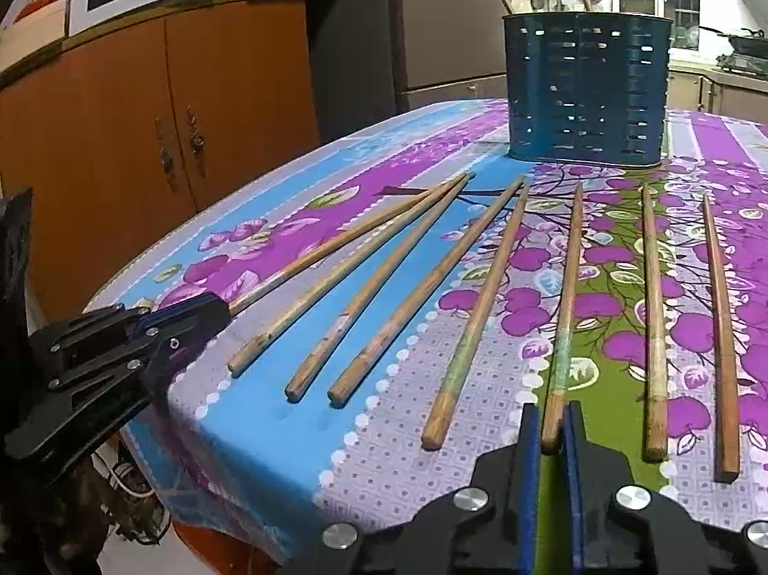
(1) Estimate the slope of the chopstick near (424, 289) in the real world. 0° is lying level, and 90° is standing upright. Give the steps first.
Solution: Ends: upper (524, 179); lower (332, 405)
Axis, lower to upper (right, down, forward): [0.53, -0.54, 0.65]
Up: [-0.23, -0.84, -0.50]
Result: 0°.
